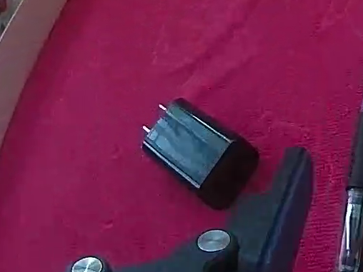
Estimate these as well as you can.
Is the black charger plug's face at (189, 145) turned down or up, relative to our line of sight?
Up.
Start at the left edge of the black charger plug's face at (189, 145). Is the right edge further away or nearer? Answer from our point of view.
Nearer.
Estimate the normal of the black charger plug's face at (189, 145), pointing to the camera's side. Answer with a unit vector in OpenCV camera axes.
[-0.57, -0.43, -0.69]
